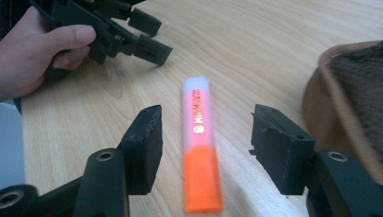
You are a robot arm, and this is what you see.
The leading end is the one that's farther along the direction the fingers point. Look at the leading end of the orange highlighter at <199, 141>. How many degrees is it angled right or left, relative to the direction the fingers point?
left by 3 degrees

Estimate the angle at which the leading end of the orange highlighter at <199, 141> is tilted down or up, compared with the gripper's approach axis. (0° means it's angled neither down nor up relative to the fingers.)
up by 33 degrees

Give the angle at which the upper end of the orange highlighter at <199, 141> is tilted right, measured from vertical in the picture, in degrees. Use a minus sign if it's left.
-5

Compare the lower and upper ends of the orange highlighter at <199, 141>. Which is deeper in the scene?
the upper end

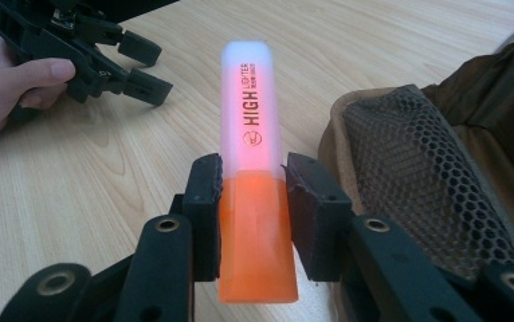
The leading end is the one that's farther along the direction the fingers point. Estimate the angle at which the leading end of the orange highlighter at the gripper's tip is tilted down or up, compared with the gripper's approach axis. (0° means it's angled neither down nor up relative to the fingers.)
up by 42 degrees

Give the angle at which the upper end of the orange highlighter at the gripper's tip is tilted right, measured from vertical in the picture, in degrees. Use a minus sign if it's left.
-3

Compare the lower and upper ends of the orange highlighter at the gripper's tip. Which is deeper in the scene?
the upper end

